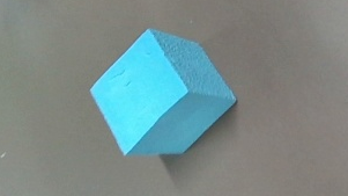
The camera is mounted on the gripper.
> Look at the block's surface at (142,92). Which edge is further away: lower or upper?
Upper.
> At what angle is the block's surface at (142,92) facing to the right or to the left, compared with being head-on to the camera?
Left by 41 degrees.
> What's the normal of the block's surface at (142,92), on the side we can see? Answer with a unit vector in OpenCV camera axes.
(-0.61, -0.12, -0.78)
